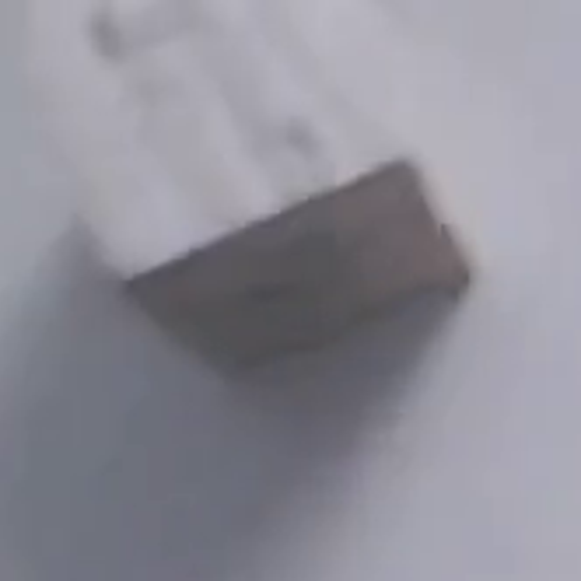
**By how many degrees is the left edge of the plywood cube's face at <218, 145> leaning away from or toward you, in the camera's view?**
21° away.

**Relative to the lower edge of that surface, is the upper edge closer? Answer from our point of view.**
No.

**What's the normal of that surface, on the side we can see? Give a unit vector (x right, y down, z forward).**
(-0.30, -0.32, -0.90)

